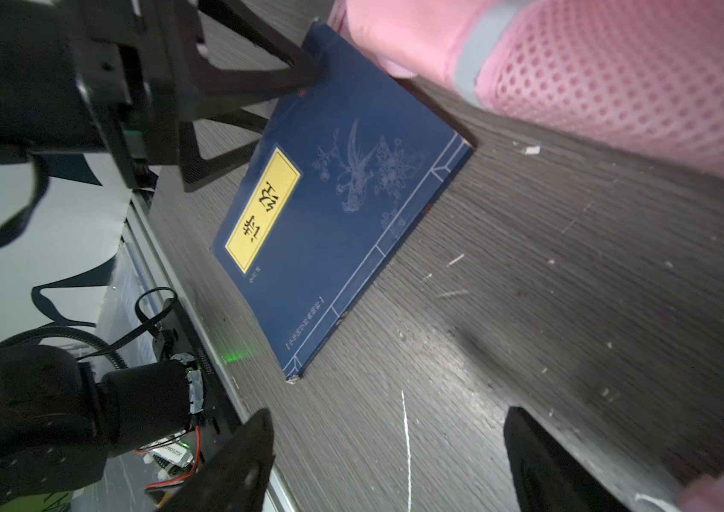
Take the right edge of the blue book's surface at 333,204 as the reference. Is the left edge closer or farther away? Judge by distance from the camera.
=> Farther away
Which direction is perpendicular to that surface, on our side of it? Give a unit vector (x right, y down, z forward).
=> [-0.59, 0.01, -0.81]
